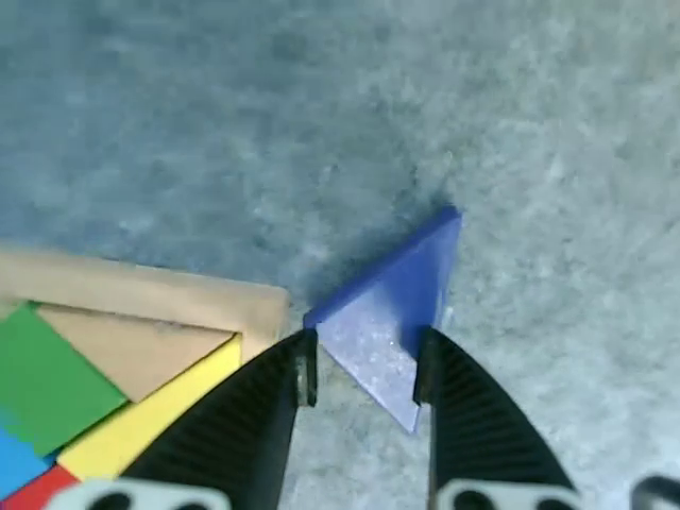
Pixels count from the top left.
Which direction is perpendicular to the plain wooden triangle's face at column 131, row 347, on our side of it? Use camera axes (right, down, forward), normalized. (-0.03, 0.32, -0.95)
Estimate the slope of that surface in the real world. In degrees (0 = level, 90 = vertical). 2°.
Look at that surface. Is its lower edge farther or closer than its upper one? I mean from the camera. Farther.
